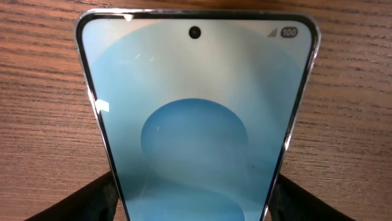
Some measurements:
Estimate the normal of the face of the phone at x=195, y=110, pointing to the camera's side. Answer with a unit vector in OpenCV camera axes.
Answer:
(-0.01, 0.44, -0.90)
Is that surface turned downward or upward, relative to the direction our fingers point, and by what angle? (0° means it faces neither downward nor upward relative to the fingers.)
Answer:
0°.
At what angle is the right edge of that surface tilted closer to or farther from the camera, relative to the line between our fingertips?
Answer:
0°.
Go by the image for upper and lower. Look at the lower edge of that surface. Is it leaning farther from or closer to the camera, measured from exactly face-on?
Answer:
Farther.
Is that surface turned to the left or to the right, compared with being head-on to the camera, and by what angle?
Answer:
1° left.
